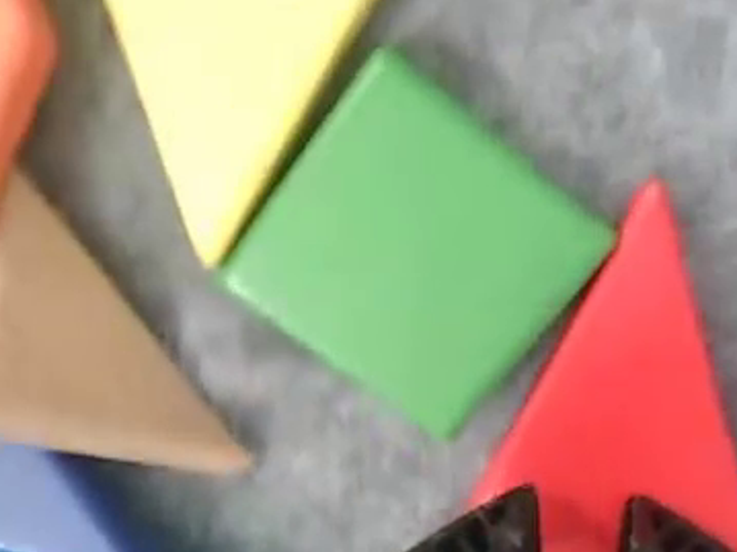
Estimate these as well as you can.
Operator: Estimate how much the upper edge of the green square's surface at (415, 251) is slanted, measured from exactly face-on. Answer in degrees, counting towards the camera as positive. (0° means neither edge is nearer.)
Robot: 14
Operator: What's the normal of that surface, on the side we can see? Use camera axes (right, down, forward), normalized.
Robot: [-0.19, 0.26, -0.95]
